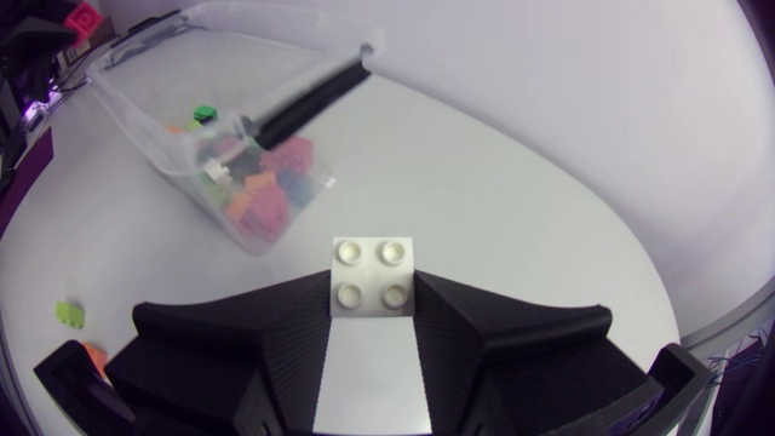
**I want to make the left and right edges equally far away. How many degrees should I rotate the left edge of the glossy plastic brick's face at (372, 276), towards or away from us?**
Turn it 1 degree away from us.

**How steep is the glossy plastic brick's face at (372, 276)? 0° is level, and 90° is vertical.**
19 degrees.

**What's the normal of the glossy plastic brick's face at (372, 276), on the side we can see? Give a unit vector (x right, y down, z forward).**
x=0.06, y=-0.27, z=-0.96

